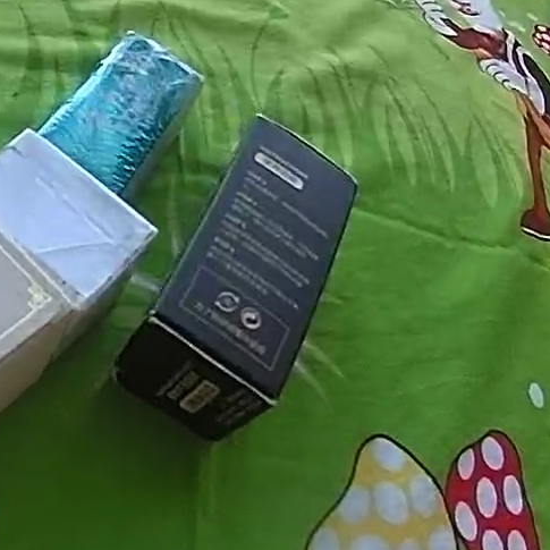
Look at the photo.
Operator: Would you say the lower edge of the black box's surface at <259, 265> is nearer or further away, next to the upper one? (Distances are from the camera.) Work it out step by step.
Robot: Normal (right, down, forward): (0.46, -0.46, -0.76)
Result: Nearer
